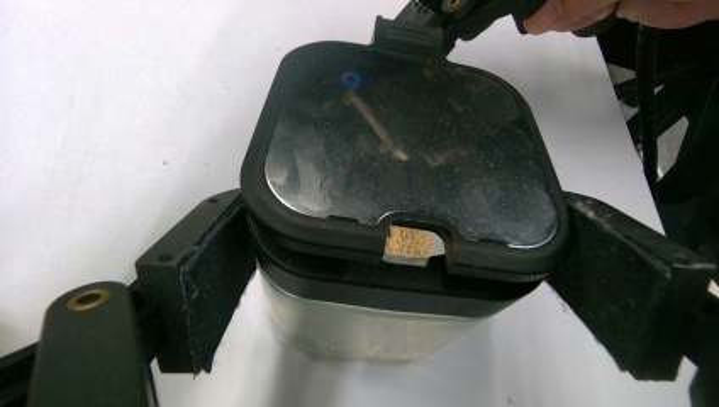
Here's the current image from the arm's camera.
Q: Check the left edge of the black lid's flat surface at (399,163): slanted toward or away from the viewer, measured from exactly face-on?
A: Toward.
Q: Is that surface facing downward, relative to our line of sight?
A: No.
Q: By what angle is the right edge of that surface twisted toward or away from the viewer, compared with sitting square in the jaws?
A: Away by 7 deg.
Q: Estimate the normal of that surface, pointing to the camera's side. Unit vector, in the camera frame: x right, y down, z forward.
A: [0.13, -0.52, -0.84]
